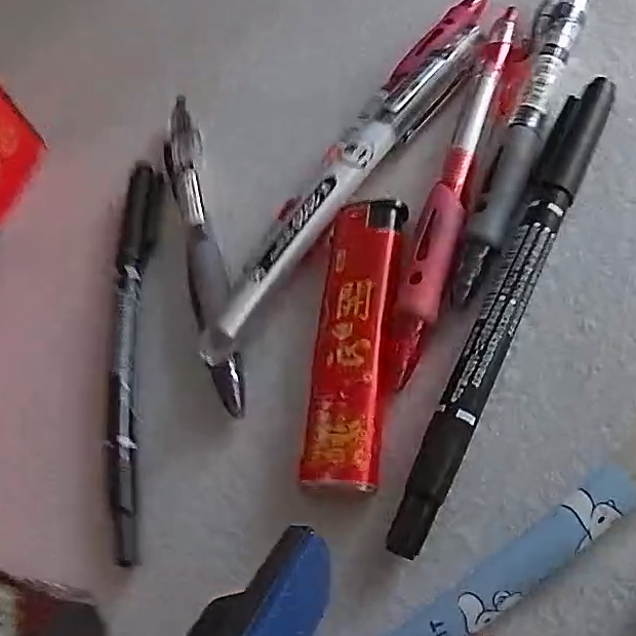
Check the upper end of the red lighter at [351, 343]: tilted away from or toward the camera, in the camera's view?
away from the camera
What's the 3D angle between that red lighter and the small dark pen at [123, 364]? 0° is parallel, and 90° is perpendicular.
14°
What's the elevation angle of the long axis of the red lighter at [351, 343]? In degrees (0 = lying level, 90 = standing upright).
2°
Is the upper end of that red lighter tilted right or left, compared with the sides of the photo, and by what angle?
6° right
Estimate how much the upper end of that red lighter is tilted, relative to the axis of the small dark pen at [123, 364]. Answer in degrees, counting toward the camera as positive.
6
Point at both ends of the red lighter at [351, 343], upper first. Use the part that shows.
[371, 196] and [338, 491]
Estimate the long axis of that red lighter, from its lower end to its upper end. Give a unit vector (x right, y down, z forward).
(0.13, -0.90, 0.42)
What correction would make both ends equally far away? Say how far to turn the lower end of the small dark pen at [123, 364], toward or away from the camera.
turn it 32° away from the camera
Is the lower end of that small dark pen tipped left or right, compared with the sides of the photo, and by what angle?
4° left
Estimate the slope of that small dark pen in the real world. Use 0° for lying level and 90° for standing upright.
1°
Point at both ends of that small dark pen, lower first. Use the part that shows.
[124, 567] and [149, 162]
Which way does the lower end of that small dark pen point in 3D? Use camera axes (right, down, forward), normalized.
(0.08, 0.84, -0.53)
